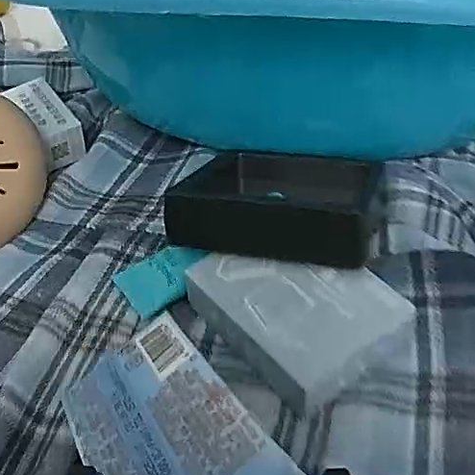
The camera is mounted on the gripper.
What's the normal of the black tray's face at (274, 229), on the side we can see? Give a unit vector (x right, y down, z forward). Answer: (-0.26, 0.22, -0.94)
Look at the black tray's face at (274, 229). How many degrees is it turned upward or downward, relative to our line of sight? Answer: down by 12 degrees
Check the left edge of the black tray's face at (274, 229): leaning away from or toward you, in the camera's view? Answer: away
